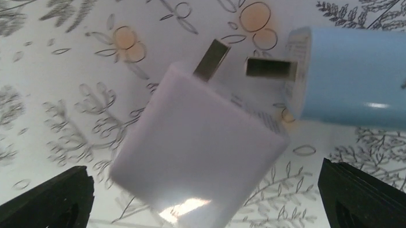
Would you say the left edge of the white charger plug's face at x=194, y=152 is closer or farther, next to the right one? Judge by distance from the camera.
Farther

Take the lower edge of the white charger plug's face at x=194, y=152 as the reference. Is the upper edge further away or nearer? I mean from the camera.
Nearer

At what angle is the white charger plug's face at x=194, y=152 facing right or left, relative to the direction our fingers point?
7 degrees left

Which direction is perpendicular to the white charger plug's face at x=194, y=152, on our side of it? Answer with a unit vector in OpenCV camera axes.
[-0.16, 0.29, -0.94]

